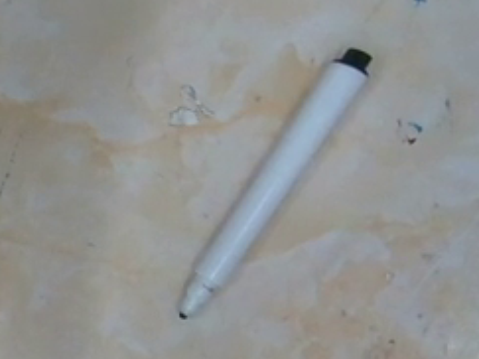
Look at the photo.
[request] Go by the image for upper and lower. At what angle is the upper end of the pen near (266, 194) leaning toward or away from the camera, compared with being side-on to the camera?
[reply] 5° away
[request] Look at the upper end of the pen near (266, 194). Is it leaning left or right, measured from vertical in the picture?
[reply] right
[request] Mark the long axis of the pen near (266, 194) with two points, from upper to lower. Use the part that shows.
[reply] (363, 52) and (181, 317)
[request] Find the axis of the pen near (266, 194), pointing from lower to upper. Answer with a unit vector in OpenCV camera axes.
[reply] [0.51, -0.86, 0.08]
